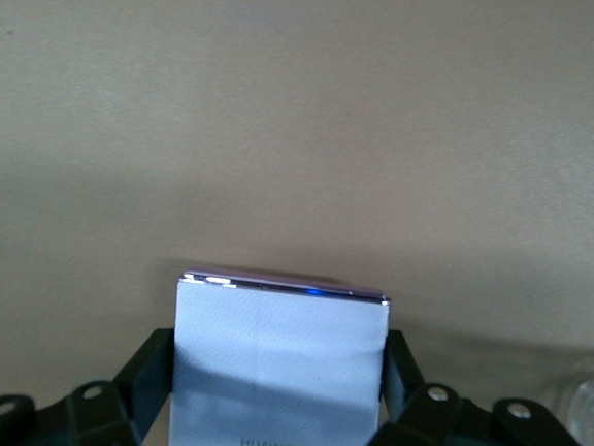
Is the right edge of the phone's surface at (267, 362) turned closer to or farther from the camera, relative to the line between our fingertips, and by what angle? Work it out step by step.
Normal (right, down, forward): [-0.07, 0.07, -1.00]
Line between the fingertips: [1.00, -0.01, -0.02]
Result: closer by 3°
